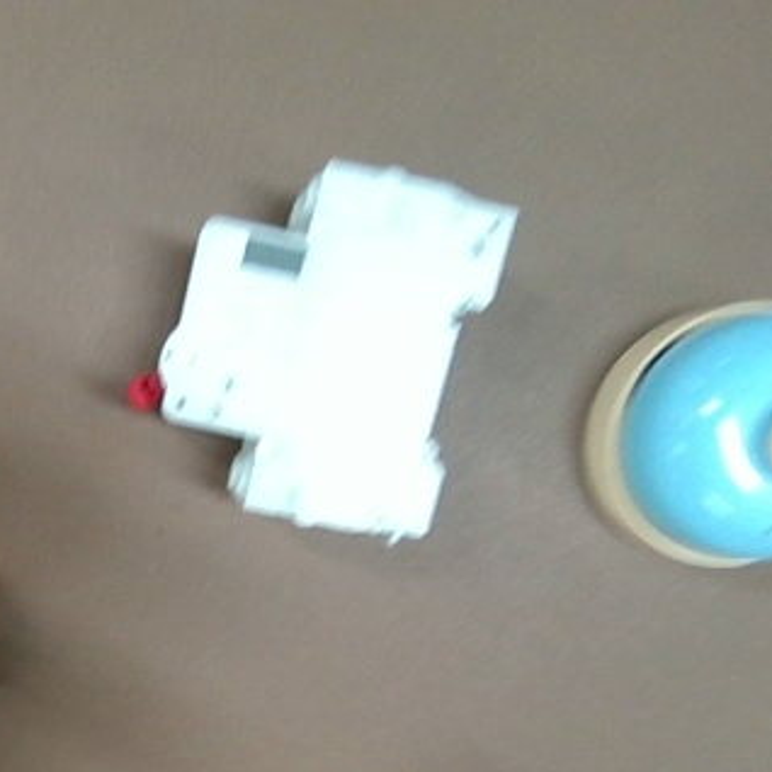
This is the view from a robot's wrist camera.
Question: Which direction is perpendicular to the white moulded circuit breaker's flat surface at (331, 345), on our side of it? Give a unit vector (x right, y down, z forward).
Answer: [0.24, -0.01, -0.97]

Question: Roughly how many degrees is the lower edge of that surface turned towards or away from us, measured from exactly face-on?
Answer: 3 degrees towards.

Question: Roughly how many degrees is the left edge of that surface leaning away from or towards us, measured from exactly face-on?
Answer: 11 degrees towards.

